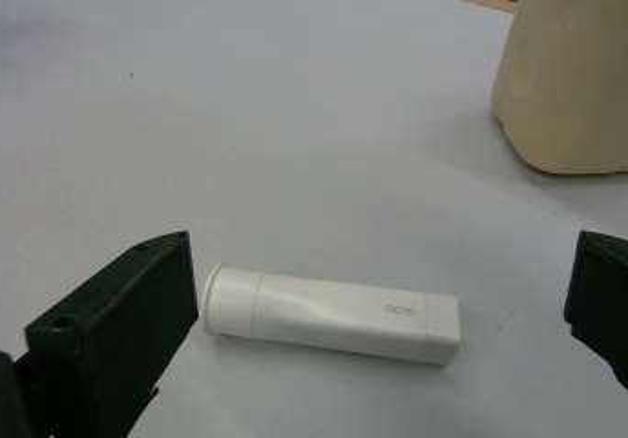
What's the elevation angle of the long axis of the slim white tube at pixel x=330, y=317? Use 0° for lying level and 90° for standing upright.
3°.
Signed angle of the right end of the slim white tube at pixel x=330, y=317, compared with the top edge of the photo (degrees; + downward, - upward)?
8
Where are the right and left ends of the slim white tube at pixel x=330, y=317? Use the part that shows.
x=459, y=335 and x=201, y=298
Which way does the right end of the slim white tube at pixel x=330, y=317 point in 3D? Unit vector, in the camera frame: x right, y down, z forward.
x=0.98, y=0.13, z=-0.12
